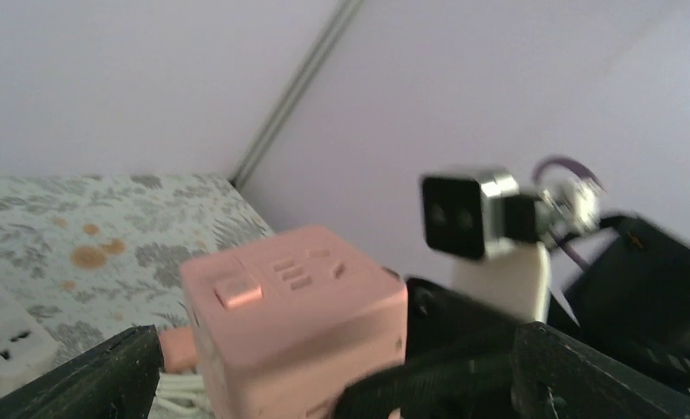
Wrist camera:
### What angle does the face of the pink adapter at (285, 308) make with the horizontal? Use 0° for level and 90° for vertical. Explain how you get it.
Normal (right, down, forward): (-0.01, -0.88, -0.48)
Up: (0.58, -0.73, -0.35)
Result: 36 degrees.

